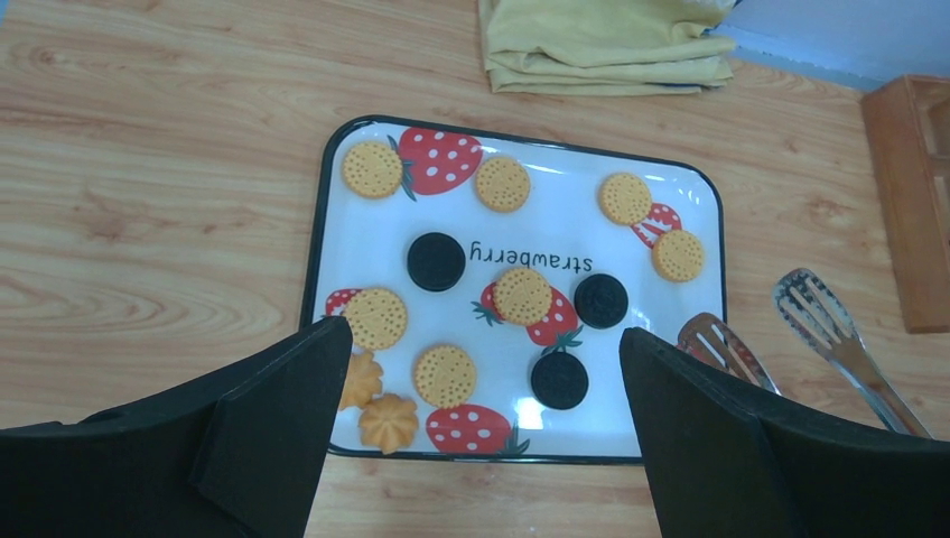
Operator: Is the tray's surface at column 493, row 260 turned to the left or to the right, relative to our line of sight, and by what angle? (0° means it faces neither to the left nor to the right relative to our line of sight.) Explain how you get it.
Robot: Normal (right, down, forward): (0.17, -0.19, -0.97)
Result: Right by 12°
